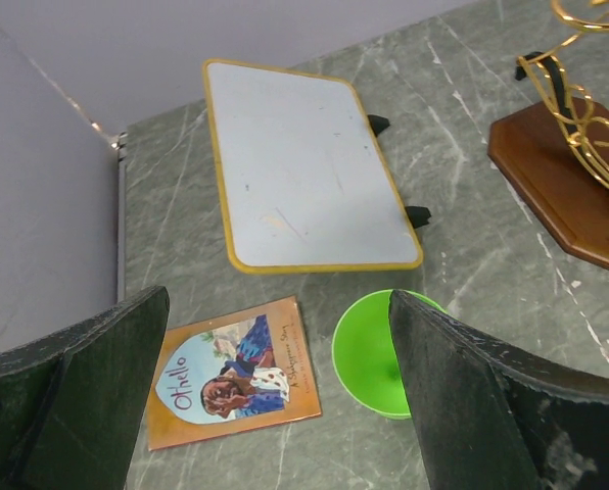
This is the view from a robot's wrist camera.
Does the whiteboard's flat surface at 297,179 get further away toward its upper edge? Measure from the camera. yes
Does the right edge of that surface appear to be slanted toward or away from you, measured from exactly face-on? away
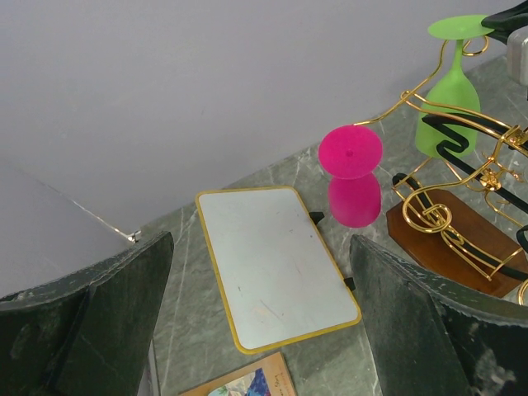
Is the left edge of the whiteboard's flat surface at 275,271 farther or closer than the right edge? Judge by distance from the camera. closer
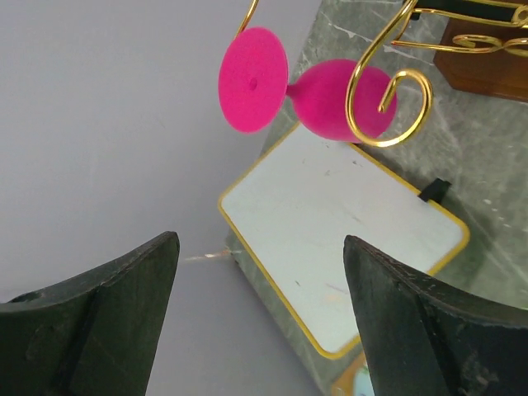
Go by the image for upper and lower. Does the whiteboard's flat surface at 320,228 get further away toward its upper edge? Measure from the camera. yes
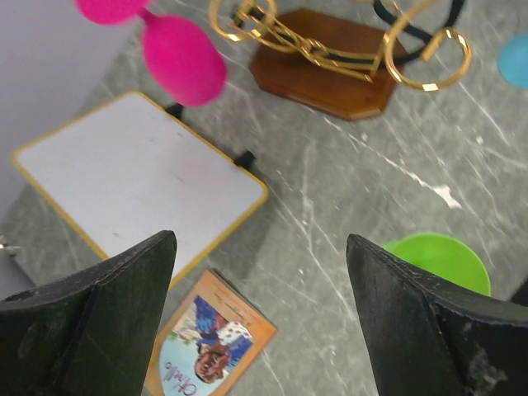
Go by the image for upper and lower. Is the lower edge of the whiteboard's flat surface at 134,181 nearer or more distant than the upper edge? nearer
